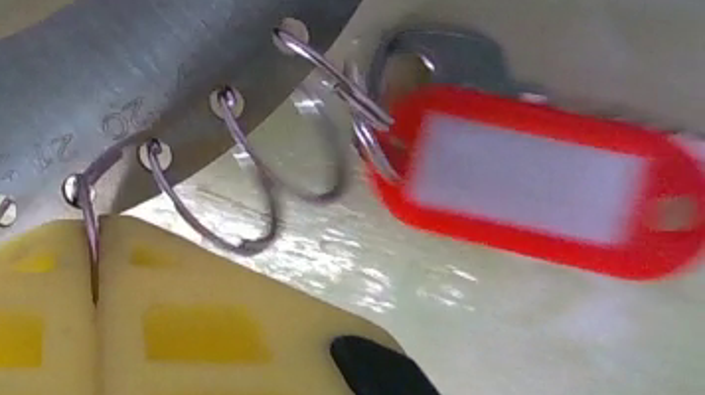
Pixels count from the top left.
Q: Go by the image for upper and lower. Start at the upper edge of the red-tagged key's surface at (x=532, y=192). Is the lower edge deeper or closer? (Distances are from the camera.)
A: Deeper
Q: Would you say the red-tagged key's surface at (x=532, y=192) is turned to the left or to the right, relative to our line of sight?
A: Right
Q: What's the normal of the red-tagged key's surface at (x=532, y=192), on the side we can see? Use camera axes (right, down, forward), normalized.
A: x=0.09, y=0.39, z=-0.92
